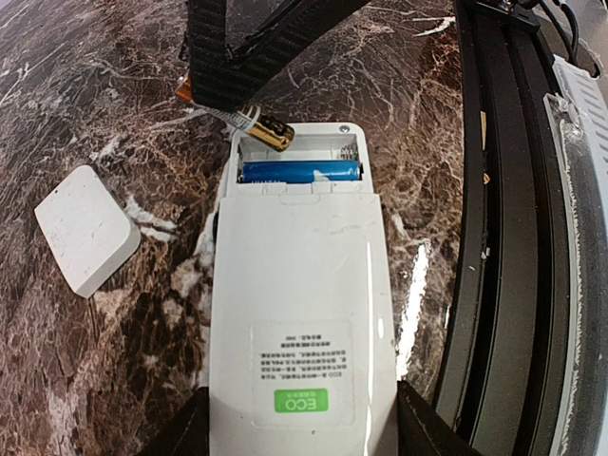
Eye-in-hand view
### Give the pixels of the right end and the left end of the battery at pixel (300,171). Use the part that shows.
(359,171) and (240,173)

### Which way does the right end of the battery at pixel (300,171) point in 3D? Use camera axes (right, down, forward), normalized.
x=1.00, y=-0.01, z=-0.03

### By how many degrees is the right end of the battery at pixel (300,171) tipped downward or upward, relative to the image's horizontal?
upward by 1°

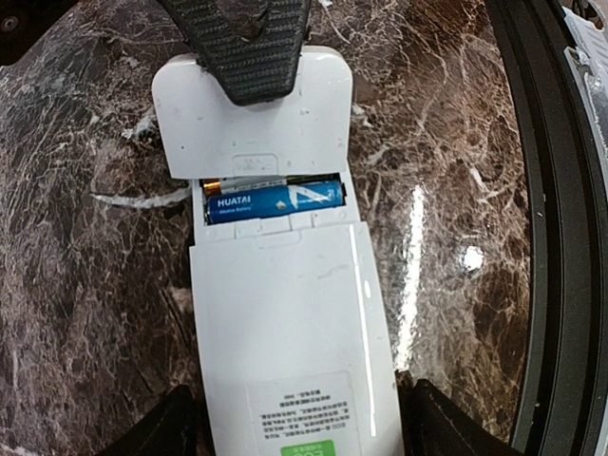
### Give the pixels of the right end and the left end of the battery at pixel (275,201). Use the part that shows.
(343,191) and (207,212)

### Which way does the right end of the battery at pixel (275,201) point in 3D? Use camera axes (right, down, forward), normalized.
x=0.99, y=-0.15, z=0.01

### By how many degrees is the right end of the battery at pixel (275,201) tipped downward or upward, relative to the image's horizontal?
upward by 9°

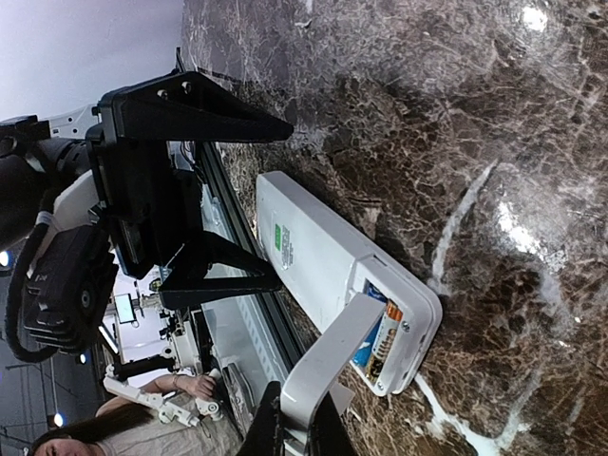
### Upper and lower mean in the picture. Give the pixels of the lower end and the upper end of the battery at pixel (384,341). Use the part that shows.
(369,380) and (397,302)

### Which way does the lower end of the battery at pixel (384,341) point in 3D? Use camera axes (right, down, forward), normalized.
x=-0.08, y=0.89, z=0.45

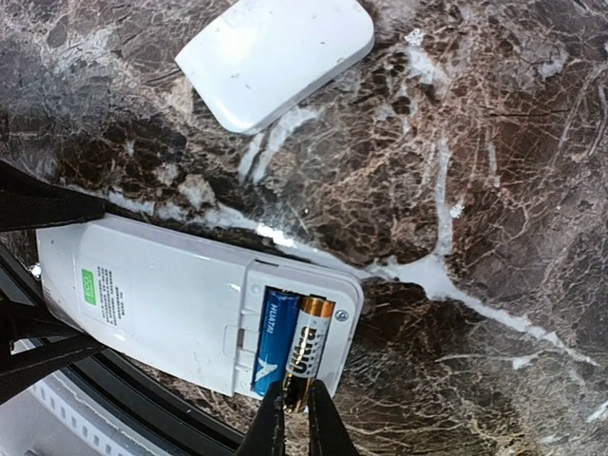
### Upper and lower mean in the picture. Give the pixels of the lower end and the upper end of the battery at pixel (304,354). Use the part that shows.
(290,411) and (319,298)

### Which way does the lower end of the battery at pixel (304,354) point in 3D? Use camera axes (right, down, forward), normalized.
x=-0.20, y=0.96, z=0.17

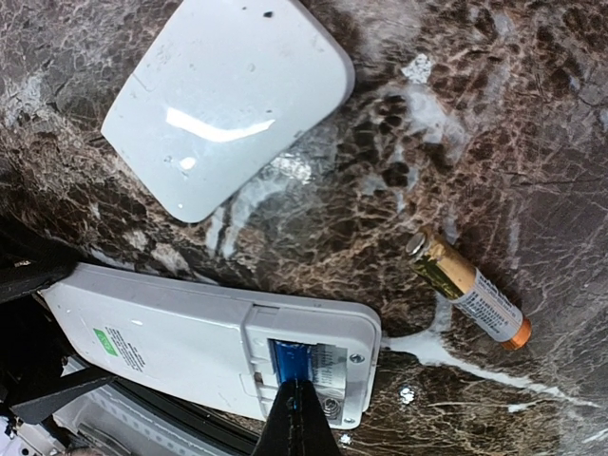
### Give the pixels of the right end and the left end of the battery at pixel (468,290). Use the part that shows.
(526,343) and (410,239)

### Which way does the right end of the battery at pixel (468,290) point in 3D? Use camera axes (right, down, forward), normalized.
x=0.80, y=0.59, z=0.10

